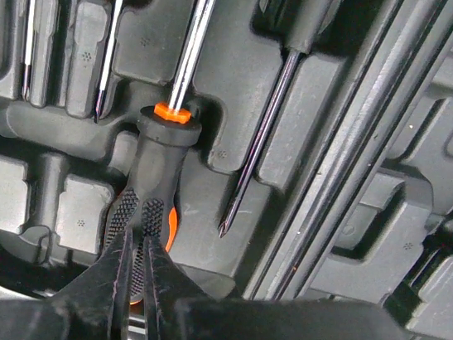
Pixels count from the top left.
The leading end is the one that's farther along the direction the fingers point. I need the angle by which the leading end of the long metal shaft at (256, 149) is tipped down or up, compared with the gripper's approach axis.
72 deg up
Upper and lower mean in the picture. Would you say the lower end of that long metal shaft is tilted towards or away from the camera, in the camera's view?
Away
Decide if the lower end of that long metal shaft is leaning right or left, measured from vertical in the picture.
Left
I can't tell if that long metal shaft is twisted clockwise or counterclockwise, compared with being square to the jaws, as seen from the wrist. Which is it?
Clockwise
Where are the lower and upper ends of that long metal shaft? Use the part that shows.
(221, 237) and (296, 50)
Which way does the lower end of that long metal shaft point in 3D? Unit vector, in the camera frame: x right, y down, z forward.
x=-0.31, y=0.87, z=0.39
